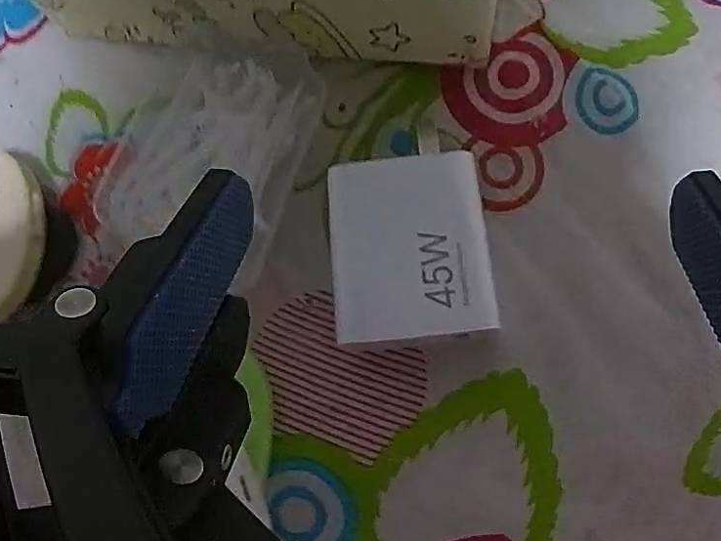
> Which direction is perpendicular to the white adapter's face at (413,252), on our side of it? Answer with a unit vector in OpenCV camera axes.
[-0.22, -0.20, -0.95]
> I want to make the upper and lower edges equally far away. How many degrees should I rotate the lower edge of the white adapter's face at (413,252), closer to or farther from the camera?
Turn it 13 degrees farther from the camera
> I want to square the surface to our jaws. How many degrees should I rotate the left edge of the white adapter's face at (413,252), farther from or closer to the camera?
Turn it 4 degrees closer to the camera
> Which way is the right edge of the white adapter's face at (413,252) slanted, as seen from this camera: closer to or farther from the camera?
Closer to the camera
